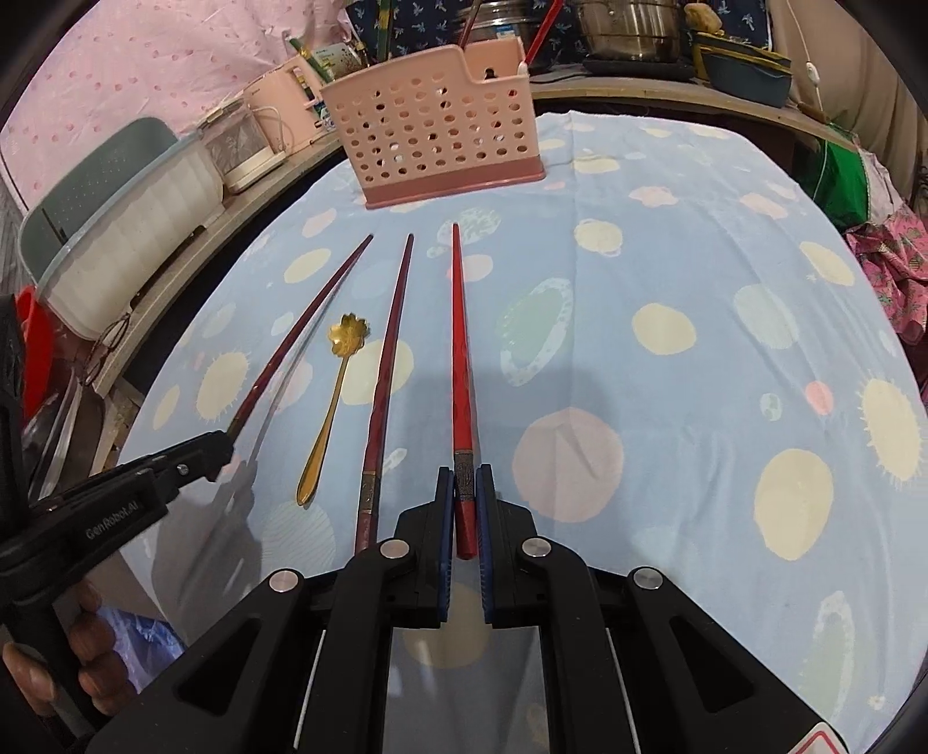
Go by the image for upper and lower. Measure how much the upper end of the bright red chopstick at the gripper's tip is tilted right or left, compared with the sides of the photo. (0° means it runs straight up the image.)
2° left

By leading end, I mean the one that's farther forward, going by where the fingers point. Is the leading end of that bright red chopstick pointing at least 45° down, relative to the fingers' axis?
no

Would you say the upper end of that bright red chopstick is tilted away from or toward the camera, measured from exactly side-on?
away

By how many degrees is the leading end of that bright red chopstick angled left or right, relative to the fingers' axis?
3° left

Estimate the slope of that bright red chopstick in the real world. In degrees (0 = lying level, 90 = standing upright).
6°

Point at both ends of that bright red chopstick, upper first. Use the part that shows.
[455, 223] and [468, 559]

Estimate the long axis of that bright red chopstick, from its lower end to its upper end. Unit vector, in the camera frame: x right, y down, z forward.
[-0.03, -0.72, 0.69]

